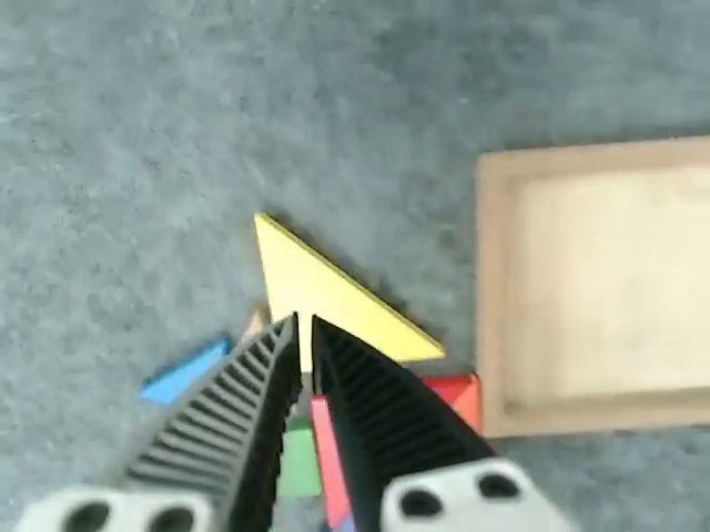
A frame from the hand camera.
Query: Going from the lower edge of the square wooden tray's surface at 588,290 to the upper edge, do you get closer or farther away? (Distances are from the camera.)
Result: closer
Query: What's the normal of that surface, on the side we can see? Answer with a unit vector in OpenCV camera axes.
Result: [0.02, 0.25, -0.97]
